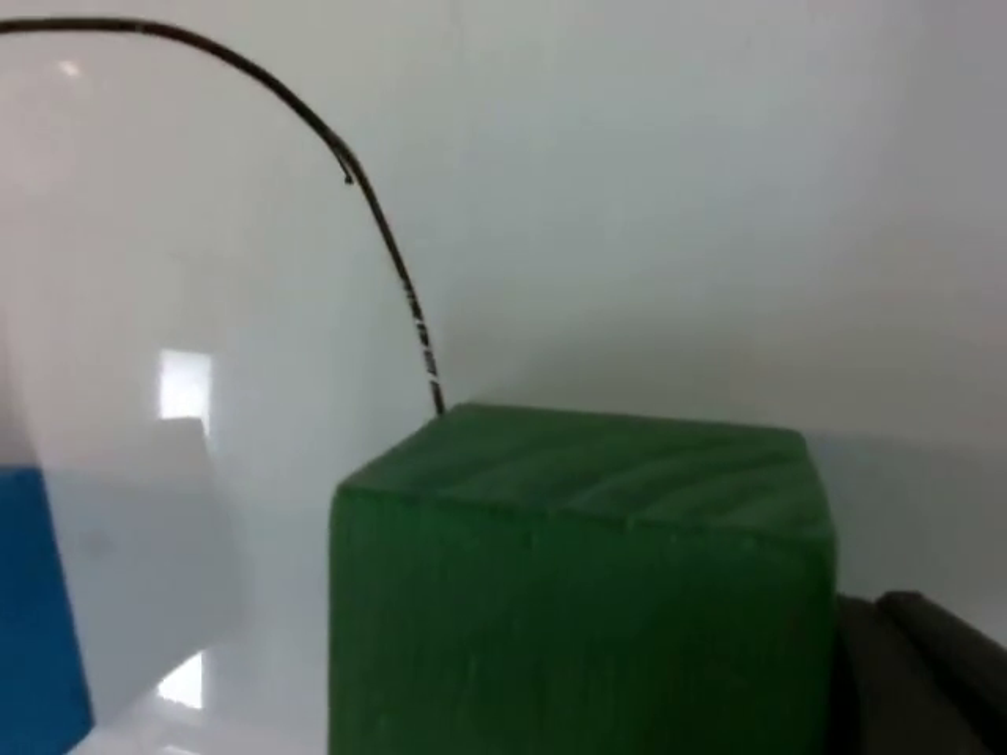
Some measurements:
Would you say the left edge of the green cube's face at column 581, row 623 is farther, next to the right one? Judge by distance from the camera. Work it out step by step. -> Normal (right, down, forward): x=-0.26, y=0.01, z=-0.97
Result: yes
